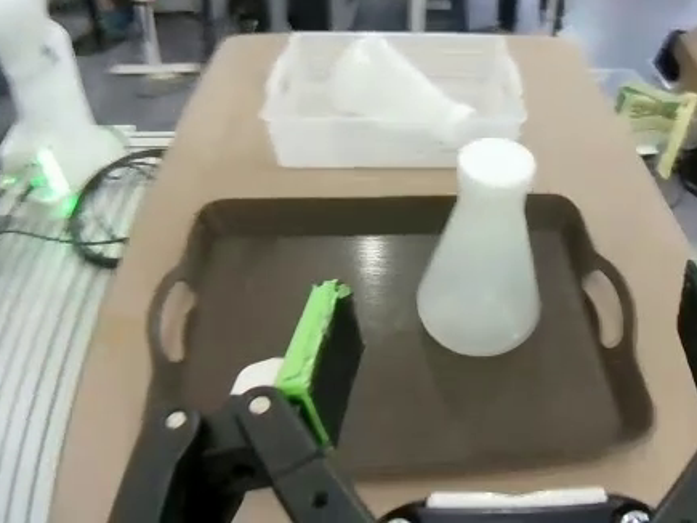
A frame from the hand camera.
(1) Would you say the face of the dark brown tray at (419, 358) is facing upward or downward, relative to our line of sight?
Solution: up
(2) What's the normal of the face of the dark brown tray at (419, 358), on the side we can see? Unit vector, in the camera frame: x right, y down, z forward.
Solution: (-0.08, -0.67, -0.74)
